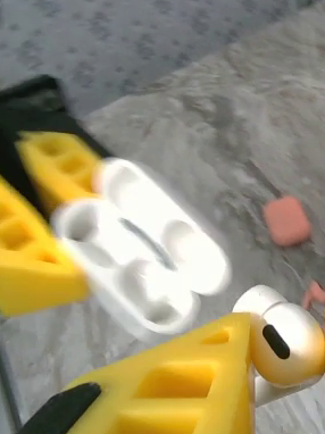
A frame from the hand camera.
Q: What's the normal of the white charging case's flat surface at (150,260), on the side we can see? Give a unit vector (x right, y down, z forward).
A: [-0.32, -0.02, -0.95]
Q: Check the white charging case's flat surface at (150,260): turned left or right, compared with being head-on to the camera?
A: Left.
